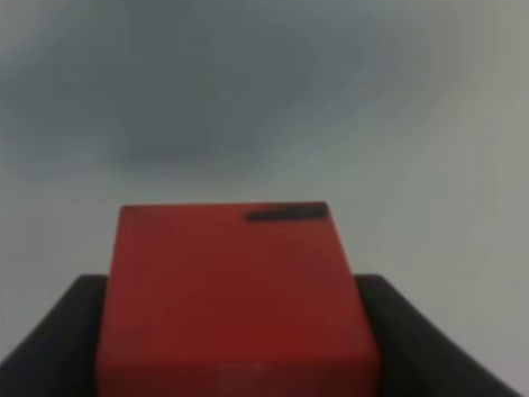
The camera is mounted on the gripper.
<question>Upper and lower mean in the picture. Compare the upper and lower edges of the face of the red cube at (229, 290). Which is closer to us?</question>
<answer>lower</answer>
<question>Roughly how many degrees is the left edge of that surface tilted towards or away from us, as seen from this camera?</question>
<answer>towards by 2 degrees</answer>
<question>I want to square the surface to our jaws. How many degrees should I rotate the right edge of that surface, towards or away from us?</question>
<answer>turn it towards us by 1 degree</answer>
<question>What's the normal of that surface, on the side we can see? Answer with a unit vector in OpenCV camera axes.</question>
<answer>(0.04, -0.84, -0.54)</answer>
